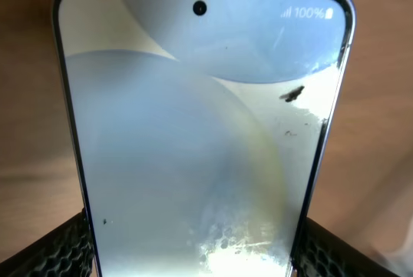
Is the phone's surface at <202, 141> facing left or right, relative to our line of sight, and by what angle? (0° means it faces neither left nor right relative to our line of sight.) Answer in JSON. {"direction": "left", "degrees": 1}
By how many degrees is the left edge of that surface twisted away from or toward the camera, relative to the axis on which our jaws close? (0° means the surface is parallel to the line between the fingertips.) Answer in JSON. {"direction": "away", "degrees": 2}
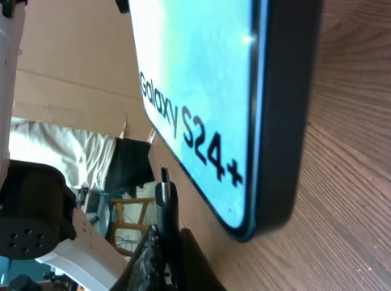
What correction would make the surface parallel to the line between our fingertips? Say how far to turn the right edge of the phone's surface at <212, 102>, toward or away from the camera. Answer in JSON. {"turn": "away", "degrees": 70}
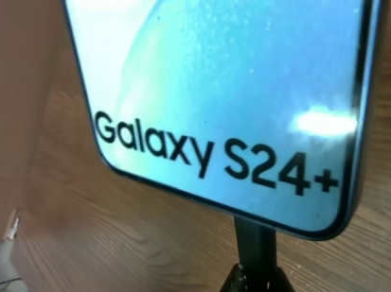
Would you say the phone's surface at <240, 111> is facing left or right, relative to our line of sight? left
